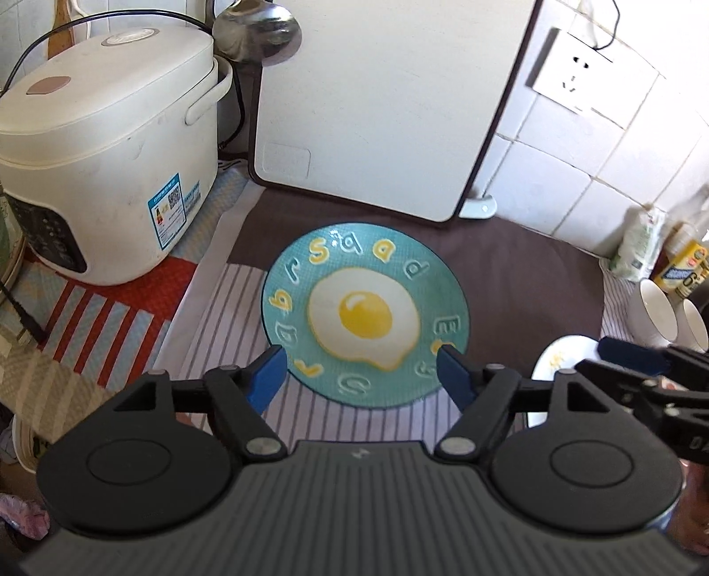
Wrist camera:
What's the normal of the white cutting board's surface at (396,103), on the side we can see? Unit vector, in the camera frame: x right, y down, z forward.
[-0.12, 0.71, -0.69]
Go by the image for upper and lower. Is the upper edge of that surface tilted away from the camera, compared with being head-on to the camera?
no
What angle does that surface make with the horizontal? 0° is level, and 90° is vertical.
80°
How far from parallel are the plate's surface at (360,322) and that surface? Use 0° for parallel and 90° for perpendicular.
80°
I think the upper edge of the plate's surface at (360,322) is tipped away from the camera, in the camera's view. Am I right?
yes
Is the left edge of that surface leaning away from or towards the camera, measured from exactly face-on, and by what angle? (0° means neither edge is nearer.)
towards the camera by 12°
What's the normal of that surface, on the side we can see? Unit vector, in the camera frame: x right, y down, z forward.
[0.17, -0.53, -0.83]
